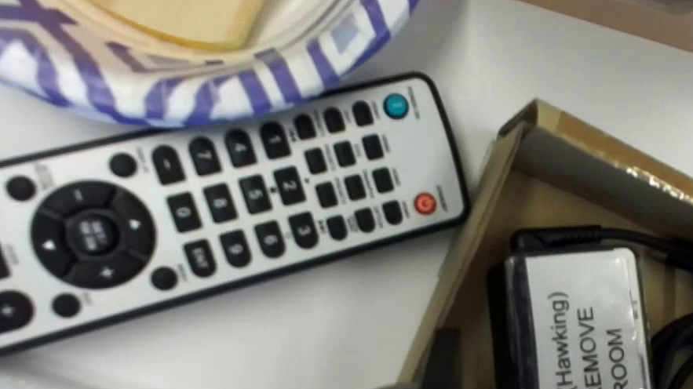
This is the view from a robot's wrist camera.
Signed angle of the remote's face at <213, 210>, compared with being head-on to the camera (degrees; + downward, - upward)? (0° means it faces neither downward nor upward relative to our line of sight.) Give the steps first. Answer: Normal (right, down, forward): (0.02, -0.10, -0.99)
Result: -4
